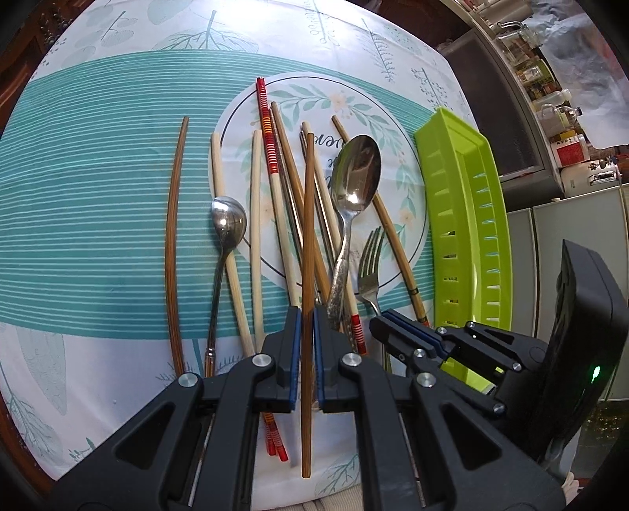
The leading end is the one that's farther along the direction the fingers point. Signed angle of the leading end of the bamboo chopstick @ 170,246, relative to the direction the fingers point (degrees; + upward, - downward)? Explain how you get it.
Ends: upper 186,116; lower 181,376
Axis, lower to upper (right, down, forward): [-0.05, -1.00, 0.08]
Fingers: [-0.04, -0.30, 0.95]
Result: 68

